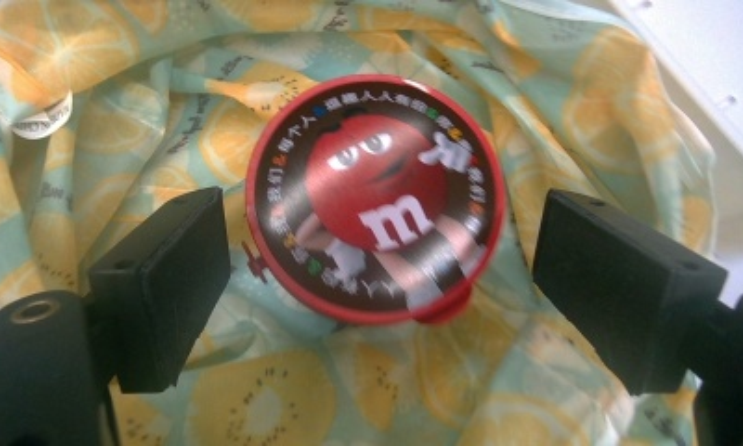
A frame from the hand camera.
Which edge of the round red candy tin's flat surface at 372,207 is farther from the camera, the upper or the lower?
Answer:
upper
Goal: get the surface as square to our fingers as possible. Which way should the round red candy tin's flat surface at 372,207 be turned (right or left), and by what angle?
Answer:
turn it 2° left
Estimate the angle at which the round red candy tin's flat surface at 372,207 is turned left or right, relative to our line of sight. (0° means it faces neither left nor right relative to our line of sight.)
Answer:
4° right
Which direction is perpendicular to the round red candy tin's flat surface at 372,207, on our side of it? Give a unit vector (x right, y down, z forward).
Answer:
x=0.07, y=-0.21, z=-0.97
